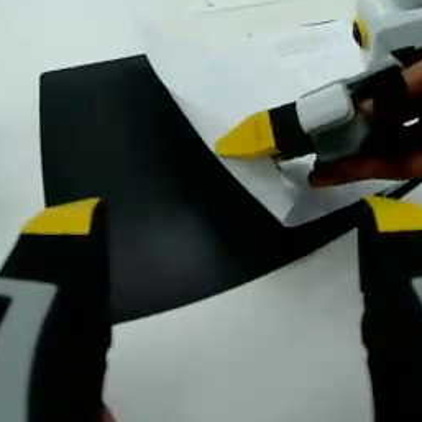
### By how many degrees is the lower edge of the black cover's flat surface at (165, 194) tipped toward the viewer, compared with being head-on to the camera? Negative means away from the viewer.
36

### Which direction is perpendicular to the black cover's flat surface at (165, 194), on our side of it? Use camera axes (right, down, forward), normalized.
[0.02, -0.54, -0.84]

